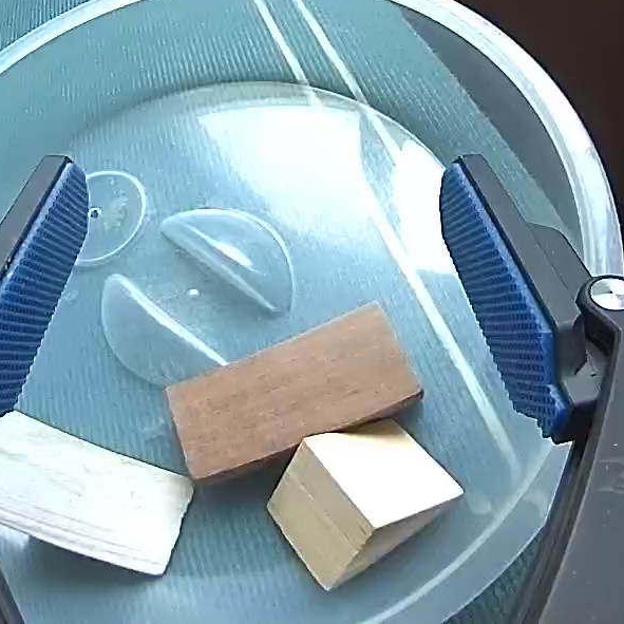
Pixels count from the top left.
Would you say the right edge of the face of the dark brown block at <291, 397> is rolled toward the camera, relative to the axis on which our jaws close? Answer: Yes.
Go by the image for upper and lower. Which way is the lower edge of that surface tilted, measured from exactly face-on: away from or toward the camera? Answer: Toward.
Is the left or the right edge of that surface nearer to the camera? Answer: Right.
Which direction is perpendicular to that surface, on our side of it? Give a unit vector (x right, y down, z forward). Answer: x=-0.20, y=-0.36, z=-0.91
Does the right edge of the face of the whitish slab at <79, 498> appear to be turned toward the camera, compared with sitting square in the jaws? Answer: No.
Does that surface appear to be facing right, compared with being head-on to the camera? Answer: Yes.
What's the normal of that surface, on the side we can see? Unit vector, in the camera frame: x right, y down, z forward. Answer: x=0.54, y=-0.36, z=-0.76
